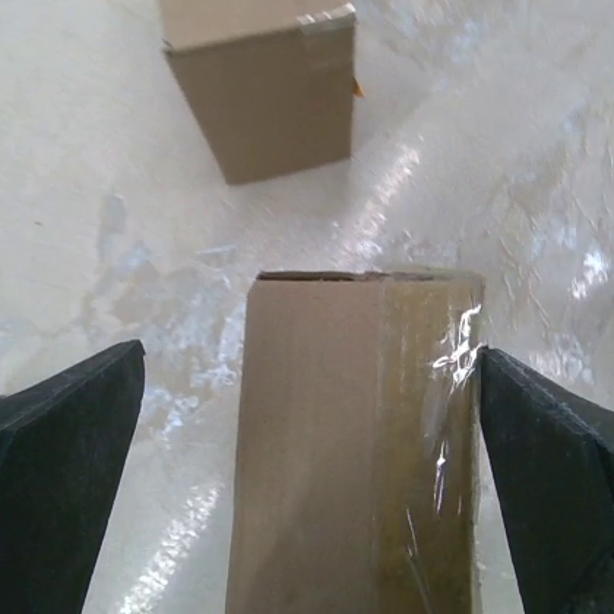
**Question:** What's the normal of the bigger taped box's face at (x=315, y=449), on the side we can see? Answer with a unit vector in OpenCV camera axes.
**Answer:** [-0.38, -0.13, -0.92]

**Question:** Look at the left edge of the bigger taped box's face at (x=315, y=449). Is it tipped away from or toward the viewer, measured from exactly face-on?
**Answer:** away

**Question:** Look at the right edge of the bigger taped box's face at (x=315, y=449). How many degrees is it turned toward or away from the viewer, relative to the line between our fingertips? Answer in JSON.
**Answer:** {"direction": "toward", "degrees": 20}

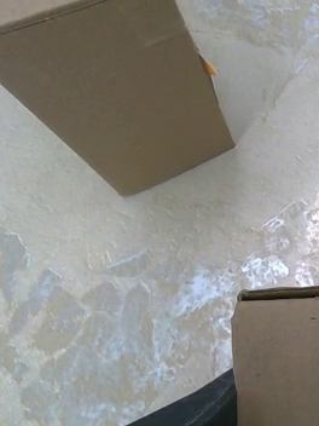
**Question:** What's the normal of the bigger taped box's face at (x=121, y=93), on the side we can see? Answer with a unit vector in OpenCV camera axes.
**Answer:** [0.35, 0.80, -0.48]

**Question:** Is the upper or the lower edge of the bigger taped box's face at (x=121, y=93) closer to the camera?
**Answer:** upper

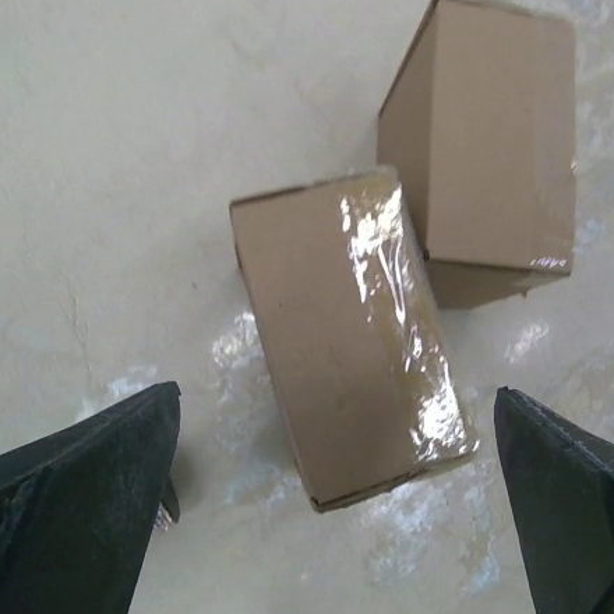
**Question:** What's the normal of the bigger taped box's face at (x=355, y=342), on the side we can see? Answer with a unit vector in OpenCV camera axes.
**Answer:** [0.02, -0.12, -0.99]

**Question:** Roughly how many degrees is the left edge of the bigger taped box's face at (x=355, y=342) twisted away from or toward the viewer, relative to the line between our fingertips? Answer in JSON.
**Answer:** {"direction": "toward", "degrees": 7}

